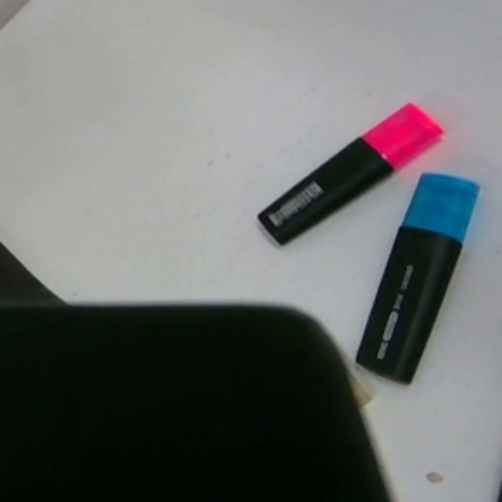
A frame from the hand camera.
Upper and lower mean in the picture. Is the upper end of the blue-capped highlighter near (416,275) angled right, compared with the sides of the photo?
yes
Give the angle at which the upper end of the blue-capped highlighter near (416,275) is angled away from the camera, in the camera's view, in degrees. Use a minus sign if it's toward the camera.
15
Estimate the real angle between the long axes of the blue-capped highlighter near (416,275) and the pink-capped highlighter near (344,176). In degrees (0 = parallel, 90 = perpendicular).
35 deg
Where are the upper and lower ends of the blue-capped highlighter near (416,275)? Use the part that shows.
(449,175) and (382,375)
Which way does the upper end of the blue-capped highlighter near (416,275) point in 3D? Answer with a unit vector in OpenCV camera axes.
x=0.37, y=-0.90, z=0.21
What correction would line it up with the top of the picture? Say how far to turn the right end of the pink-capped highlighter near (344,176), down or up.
turn it 35 deg down
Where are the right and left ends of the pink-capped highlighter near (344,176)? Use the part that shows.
(429,116) and (266,231)
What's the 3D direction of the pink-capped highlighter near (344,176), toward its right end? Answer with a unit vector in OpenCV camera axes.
x=0.80, y=-0.60, z=-0.08
